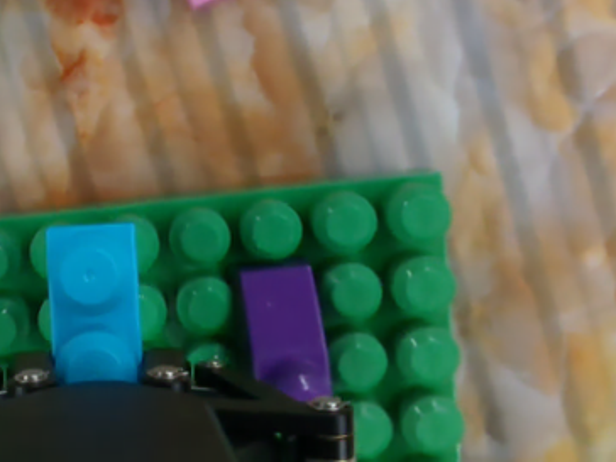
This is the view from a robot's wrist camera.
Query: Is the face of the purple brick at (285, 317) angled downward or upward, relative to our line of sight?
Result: Up
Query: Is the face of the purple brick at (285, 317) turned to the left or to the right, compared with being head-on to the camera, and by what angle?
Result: Right by 5°
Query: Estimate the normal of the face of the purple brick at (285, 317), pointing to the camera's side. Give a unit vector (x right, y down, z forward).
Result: x=0.11, y=-0.26, z=-0.96
